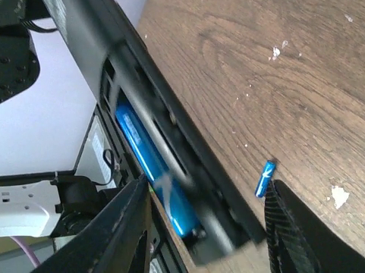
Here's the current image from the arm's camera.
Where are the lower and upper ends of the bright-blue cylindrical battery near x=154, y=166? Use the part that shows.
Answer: x=193, y=231 and x=118, y=105
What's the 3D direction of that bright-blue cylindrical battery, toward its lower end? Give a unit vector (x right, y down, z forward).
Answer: [0.52, 0.77, -0.38]
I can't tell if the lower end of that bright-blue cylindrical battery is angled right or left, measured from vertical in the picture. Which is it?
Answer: right
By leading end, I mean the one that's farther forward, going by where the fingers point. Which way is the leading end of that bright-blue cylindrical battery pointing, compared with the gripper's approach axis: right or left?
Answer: left
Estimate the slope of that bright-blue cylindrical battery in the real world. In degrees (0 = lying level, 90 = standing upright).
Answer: 12 degrees
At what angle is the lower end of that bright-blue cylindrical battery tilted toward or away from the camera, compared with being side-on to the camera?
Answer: 21 degrees toward
